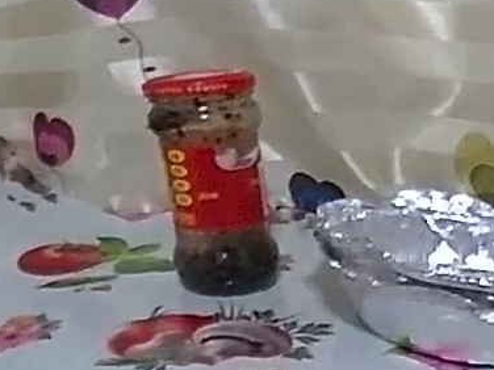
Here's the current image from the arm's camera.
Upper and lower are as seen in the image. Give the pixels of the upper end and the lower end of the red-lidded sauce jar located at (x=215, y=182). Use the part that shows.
(x=193, y=69) and (x=232, y=296)
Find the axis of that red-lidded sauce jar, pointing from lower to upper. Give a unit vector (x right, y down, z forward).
(-0.11, -0.97, -0.24)
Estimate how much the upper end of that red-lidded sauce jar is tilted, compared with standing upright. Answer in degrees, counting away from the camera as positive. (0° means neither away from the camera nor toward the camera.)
0
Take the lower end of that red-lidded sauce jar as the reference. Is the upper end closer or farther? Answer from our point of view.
closer
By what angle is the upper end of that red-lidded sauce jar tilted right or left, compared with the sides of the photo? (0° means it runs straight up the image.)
10° left
